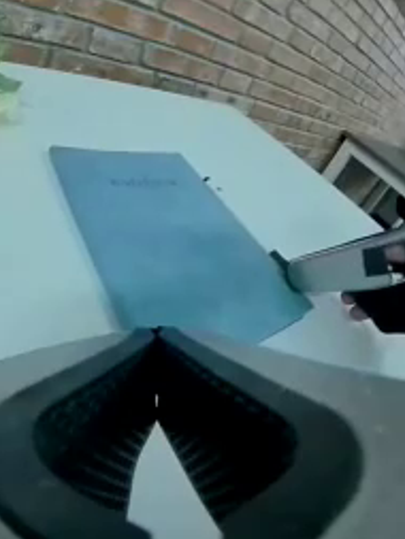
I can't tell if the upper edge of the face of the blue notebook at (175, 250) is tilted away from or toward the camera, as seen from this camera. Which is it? Away from the camera
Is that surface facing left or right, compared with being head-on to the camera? Right
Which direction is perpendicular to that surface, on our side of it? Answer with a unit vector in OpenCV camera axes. (0.44, -0.61, -0.66)
